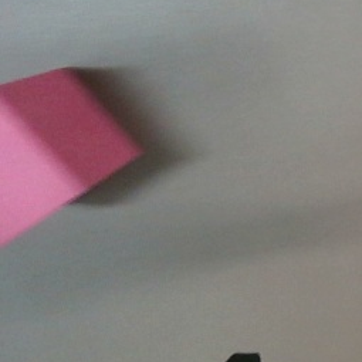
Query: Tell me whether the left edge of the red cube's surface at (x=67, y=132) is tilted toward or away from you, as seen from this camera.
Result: toward me
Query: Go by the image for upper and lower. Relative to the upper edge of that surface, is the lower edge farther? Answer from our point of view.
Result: no
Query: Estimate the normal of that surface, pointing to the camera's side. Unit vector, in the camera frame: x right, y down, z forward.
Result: [0.71, -0.49, -0.51]
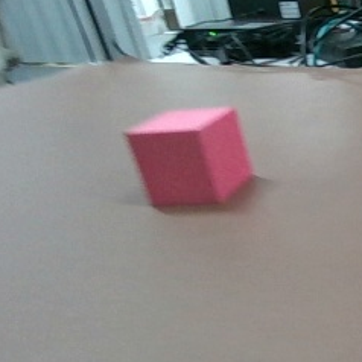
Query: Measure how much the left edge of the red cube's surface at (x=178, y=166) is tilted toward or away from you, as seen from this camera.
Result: away from me by 33°
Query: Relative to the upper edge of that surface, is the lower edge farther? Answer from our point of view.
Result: yes
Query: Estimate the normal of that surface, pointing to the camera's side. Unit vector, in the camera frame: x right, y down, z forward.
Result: [-0.50, 0.38, -0.78]
